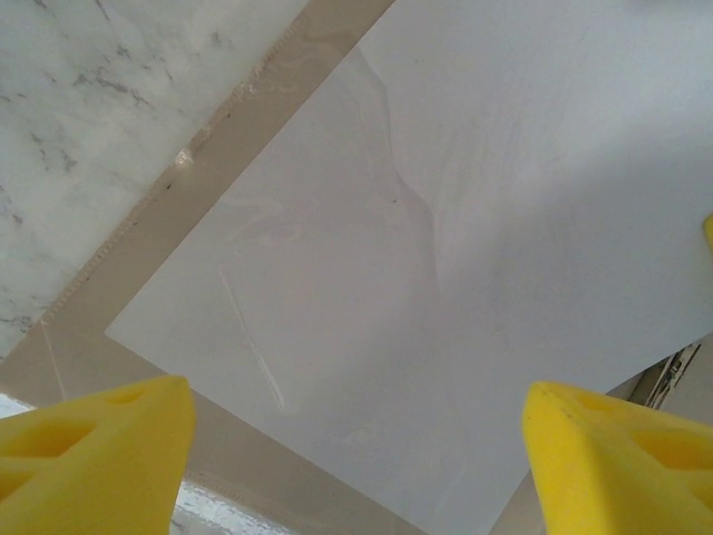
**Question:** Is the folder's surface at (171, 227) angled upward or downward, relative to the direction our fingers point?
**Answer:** up

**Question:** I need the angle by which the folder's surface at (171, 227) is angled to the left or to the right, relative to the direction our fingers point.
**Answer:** right by 24 degrees

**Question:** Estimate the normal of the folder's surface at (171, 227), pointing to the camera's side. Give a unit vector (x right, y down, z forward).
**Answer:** x=0.37, y=0.13, z=-0.92

